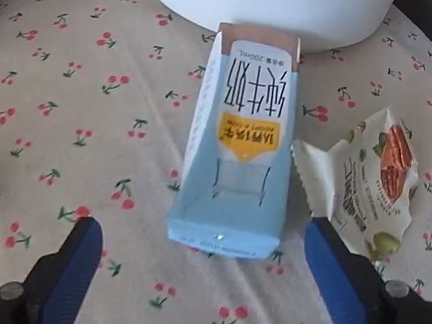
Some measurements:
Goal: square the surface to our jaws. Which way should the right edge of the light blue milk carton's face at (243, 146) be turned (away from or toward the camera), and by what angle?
turn it 2 degrees toward the camera
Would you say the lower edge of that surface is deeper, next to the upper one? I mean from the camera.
no
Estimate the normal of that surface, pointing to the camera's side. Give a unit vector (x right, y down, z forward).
(0.08, -0.46, -0.89)
